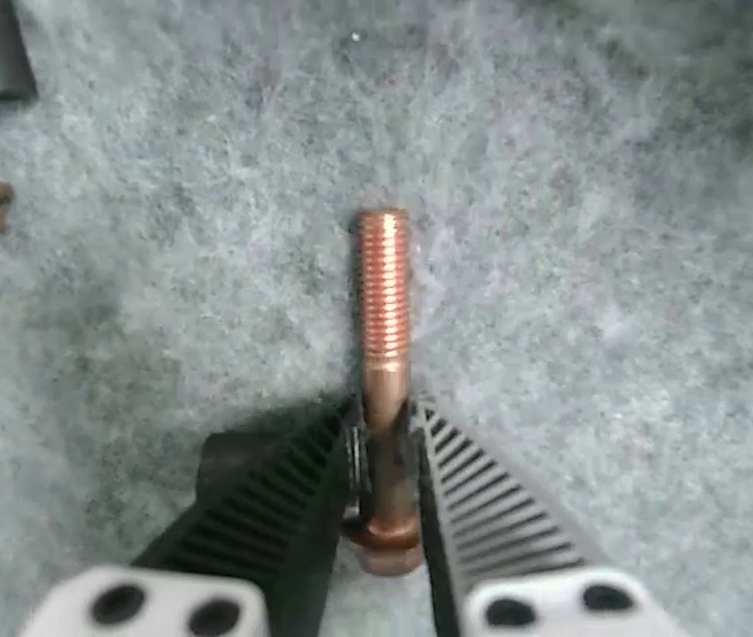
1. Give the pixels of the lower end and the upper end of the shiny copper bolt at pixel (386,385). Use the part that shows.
(392,575) and (381,209)
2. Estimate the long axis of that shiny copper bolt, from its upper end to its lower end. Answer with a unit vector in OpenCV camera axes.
(0.03, 0.97, 0.23)
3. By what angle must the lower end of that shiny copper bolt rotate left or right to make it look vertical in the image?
turn it left by 2 deg
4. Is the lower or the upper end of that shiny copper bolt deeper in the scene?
the lower end
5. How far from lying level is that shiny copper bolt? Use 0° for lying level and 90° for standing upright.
6 deg
